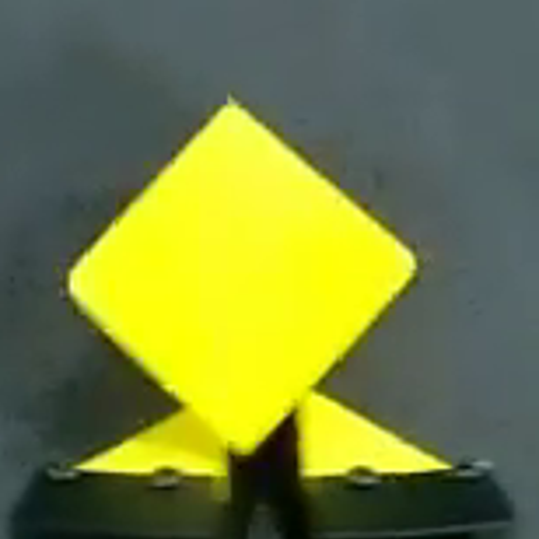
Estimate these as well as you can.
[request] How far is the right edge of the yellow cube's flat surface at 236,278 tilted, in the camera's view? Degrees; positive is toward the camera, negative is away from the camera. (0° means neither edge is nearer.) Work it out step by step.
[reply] Normal (right, down, forward): x=0.06, y=-0.02, z=-1.00
Result: -1
